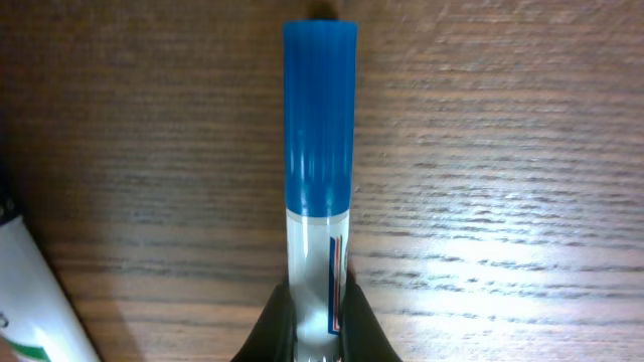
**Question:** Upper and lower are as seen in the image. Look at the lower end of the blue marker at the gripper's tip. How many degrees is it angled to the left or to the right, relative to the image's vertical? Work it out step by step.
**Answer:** Ends: lower (x=317, y=361); upper (x=319, y=20)
Result: 0°

